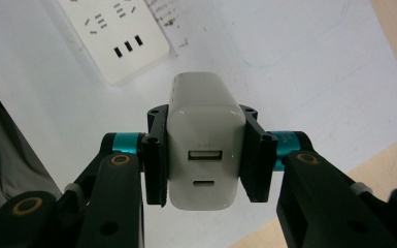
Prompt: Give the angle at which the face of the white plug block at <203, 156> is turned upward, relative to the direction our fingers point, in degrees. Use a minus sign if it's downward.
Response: -4

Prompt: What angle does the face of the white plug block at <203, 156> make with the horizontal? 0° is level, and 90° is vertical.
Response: 19 degrees

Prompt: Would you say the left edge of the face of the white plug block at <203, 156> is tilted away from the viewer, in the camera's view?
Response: no

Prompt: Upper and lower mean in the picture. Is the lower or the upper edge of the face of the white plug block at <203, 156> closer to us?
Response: upper

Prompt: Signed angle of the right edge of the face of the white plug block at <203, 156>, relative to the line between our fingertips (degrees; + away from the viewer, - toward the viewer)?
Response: 1

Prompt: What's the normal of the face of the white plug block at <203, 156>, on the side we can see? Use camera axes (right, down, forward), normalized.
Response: [0.10, 0.38, -0.92]

